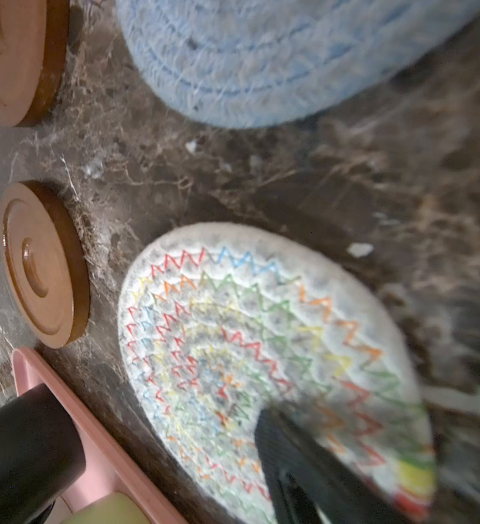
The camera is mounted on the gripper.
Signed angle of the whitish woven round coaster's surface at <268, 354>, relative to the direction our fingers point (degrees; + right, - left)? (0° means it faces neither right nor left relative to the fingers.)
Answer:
-45
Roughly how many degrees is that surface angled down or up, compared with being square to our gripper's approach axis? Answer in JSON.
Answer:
{"direction": "up", "degrees": 3}
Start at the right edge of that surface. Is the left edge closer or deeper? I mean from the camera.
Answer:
deeper
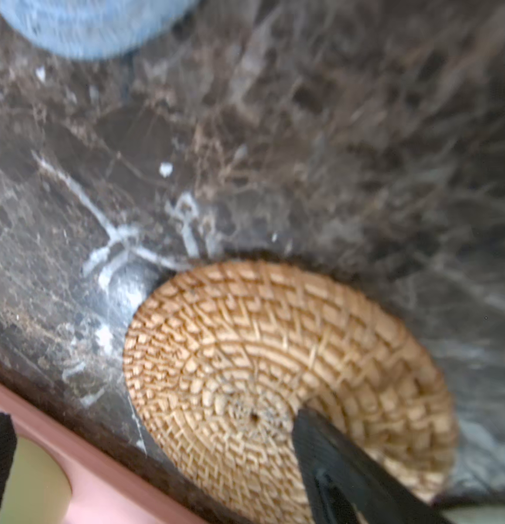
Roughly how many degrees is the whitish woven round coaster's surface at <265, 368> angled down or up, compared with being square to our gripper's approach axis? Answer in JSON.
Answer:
{"direction": "up", "degrees": 3}
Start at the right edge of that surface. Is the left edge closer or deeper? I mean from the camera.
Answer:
deeper
